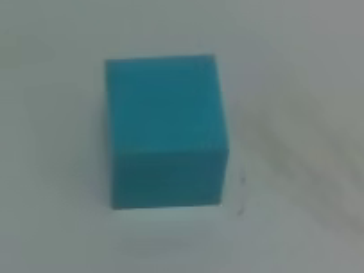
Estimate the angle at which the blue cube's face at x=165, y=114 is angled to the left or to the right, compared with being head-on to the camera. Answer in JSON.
{"direction": "right", "degrees": 2}
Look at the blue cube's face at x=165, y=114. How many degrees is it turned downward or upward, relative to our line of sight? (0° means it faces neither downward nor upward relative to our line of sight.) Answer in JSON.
{"direction": "up", "degrees": 36}
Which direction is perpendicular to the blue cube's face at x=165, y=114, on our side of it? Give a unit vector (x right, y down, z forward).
x=0.04, y=-0.57, z=-0.82
